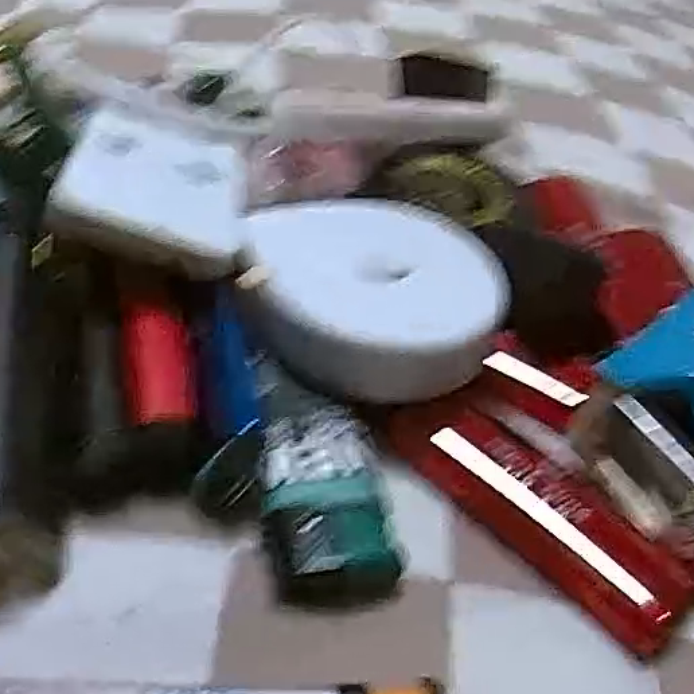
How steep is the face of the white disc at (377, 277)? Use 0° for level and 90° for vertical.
1 degree

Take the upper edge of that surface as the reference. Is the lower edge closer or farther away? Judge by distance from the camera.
closer

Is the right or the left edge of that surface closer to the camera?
left

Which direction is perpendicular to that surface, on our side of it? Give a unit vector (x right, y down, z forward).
x=0.11, y=-0.72, z=-0.69

